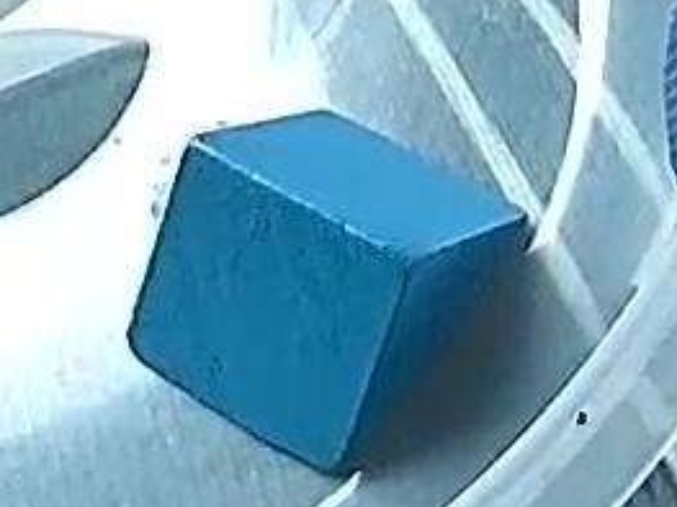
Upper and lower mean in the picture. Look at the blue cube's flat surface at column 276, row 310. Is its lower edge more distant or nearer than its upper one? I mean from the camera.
more distant
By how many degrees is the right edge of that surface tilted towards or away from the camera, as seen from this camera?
towards by 33 deg
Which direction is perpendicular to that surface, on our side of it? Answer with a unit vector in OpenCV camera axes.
[-0.50, 0.23, -0.84]
